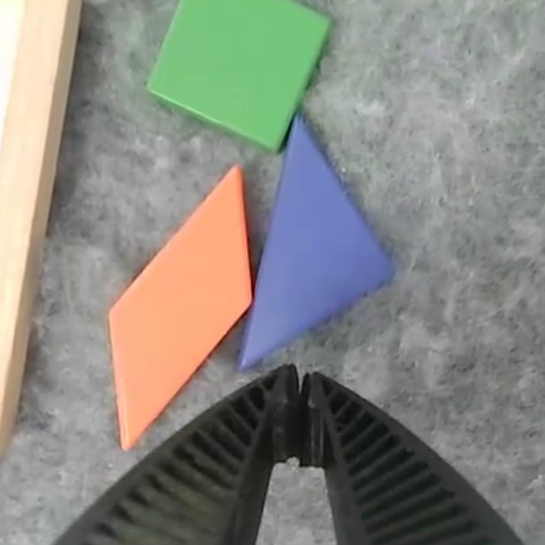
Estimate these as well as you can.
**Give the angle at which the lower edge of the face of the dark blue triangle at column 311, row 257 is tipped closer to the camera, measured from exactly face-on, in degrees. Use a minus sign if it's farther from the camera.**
2

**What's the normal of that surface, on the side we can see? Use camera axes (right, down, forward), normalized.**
[-0.04, 0.00, -1.00]

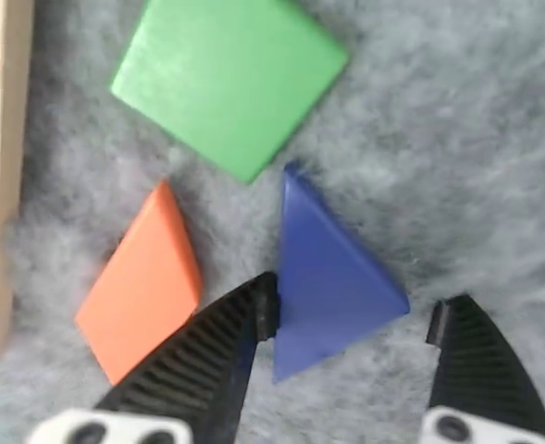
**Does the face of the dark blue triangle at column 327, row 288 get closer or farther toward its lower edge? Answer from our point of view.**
Farther.

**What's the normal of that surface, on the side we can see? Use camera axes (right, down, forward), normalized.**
[-0.10, 0.50, -0.86]

